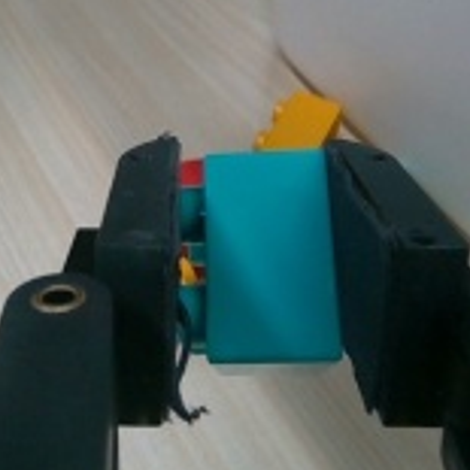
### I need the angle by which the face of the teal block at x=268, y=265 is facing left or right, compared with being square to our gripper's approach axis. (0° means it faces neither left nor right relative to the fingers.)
Left by 3°.

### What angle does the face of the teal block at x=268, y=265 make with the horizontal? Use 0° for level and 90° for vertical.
14°.

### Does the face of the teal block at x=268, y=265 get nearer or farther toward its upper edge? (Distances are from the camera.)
Farther.

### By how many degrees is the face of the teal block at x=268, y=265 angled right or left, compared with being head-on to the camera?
Right by 4°.

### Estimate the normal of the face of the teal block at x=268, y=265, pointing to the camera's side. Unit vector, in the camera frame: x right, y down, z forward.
(0.03, -0.25, -0.97)

